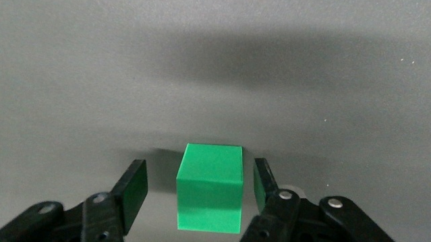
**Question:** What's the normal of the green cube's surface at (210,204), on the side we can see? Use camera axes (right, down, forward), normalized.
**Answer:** [-0.09, 0.39, -0.92]

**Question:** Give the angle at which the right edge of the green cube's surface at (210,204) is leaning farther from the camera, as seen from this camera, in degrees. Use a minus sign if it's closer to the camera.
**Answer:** -8

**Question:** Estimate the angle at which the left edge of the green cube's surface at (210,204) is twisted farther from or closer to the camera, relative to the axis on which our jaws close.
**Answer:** 5° farther from the camera

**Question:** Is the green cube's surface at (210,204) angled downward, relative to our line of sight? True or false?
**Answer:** true

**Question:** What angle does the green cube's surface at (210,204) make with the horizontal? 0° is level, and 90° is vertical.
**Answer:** 3°

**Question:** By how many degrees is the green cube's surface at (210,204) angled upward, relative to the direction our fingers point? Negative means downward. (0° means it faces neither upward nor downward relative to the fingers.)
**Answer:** -9

